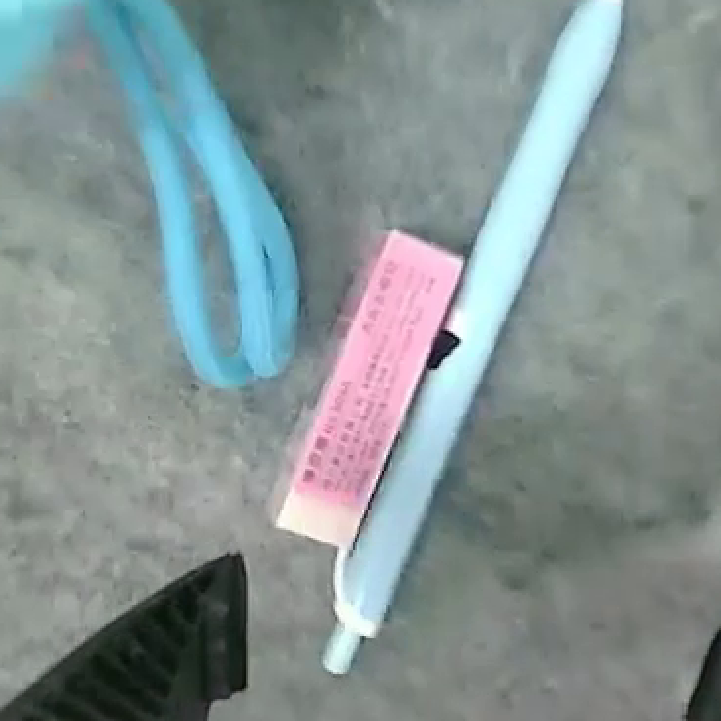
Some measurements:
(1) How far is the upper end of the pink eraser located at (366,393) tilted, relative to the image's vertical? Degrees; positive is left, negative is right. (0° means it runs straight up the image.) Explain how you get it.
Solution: Ends: upper (427,244); lower (306,538)
Result: -22
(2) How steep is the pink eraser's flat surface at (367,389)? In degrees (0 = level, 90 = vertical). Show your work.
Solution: Normal (right, down, forward): [0.21, 0.06, -0.98]
Up: [0.14, 0.06, -0.99]
Result: 4 deg
